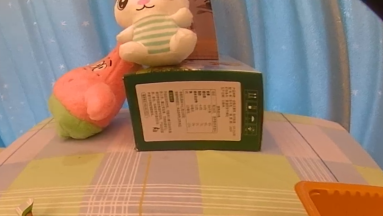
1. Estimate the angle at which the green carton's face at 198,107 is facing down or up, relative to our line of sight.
down by 14 degrees
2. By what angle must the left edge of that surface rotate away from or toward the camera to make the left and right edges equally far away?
turn it away from the camera by 3 degrees
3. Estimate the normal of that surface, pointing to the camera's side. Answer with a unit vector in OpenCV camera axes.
[0.03, 0.24, -0.97]
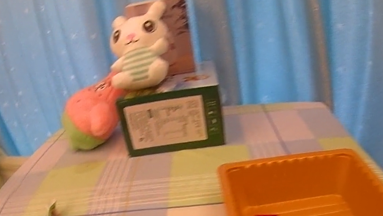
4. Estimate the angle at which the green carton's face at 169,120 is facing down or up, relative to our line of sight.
down by 19 degrees
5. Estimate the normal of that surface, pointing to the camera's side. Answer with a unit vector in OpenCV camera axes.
[-0.04, 0.29, -0.96]
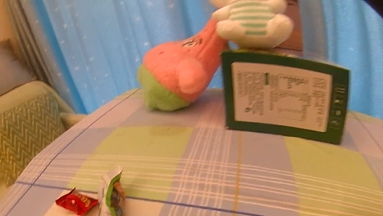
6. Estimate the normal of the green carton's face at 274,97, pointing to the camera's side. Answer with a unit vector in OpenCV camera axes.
[-0.22, 0.31, -0.93]
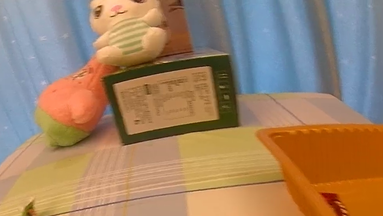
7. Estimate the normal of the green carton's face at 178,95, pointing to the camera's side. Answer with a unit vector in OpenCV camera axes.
[0.06, 0.21, -0.98]
